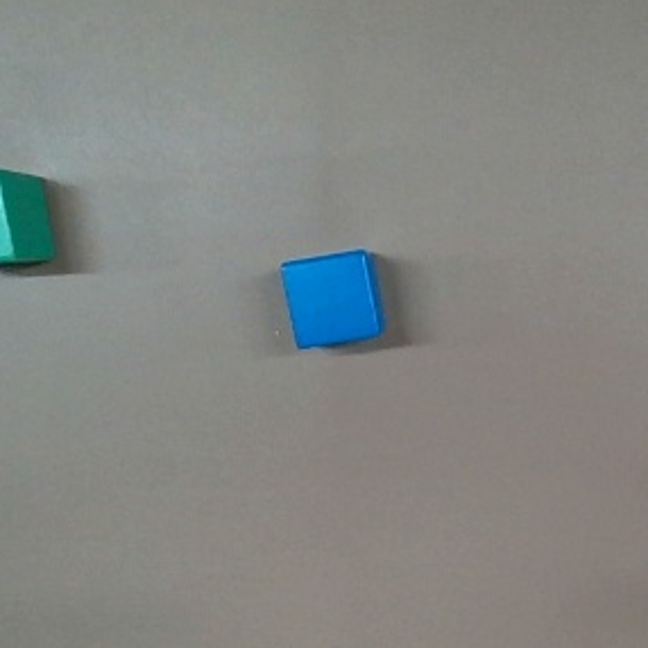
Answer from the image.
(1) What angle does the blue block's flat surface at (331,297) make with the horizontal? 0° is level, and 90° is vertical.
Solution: 1 degree
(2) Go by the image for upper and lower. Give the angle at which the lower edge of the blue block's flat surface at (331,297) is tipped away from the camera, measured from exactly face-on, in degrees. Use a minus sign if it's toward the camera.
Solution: 3
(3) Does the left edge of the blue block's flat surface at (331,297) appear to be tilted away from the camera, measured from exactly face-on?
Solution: yes
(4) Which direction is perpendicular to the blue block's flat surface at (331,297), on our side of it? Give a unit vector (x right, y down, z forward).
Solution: x=-0.17, y=0.08, z=-0.98
